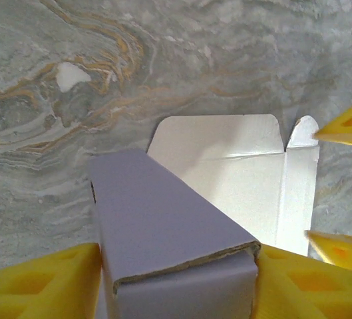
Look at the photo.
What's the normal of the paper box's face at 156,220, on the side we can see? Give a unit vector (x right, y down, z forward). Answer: [-0.06, -0.96, -0.26]
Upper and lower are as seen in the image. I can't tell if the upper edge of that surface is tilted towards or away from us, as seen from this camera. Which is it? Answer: Away.
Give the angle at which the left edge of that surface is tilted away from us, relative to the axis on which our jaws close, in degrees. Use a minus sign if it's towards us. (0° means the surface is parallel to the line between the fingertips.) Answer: 4
